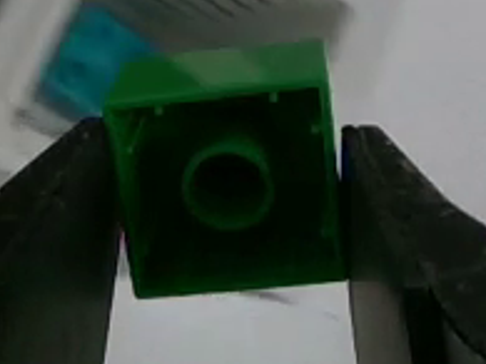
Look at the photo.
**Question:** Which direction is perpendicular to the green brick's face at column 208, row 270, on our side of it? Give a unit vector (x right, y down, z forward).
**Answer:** (-0.06, 0.16, -0.98)

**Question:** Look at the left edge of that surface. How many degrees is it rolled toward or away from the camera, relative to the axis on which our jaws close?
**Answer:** away from the camera by 2°

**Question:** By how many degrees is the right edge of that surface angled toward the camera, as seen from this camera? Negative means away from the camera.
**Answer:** 5

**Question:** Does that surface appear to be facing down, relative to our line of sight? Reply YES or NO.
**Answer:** YES

